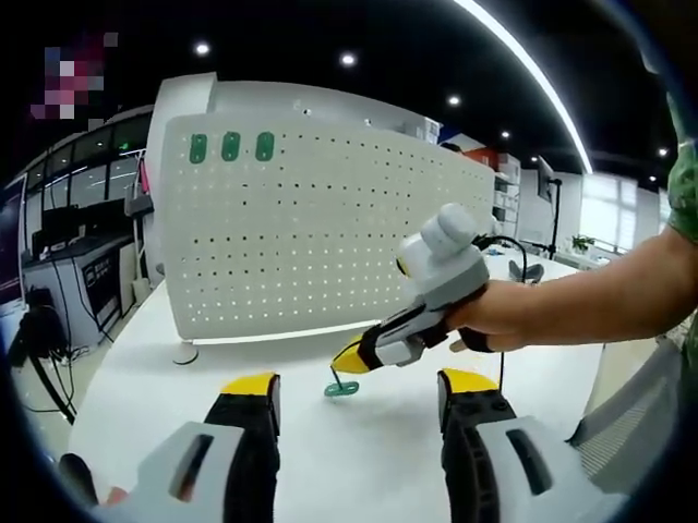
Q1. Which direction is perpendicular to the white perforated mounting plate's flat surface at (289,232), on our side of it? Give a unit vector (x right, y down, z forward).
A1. [0.39, 0.26, -0.89]

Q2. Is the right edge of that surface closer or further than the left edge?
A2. further

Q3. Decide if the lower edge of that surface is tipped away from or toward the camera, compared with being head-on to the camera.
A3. away from the camera

